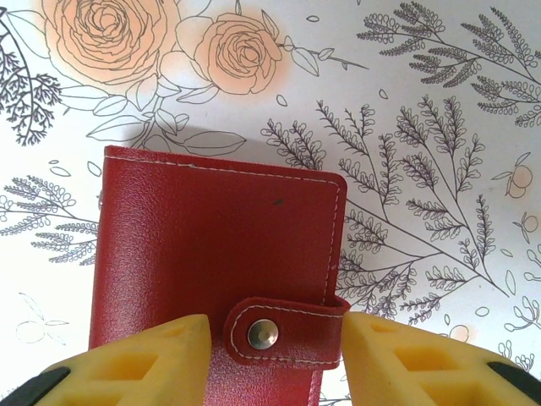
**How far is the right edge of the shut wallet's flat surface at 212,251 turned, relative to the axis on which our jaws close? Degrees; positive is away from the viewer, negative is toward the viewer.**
6

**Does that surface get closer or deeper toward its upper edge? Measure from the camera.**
Closer

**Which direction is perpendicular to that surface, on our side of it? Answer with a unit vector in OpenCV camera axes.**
(0.10, 0.11, -0.99)

